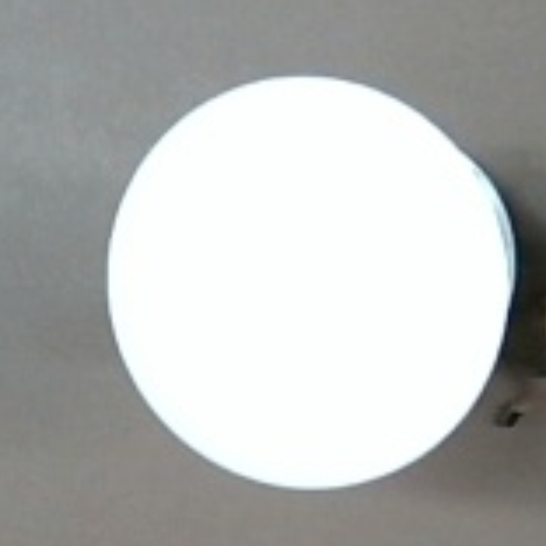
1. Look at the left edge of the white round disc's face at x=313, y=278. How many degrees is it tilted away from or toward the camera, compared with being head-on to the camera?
toward by 6°
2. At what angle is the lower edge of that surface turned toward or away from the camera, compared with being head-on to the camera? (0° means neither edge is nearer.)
toward by 5°
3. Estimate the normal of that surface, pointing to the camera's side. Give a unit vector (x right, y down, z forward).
x=0.08, y=-0.09, z=-0.99
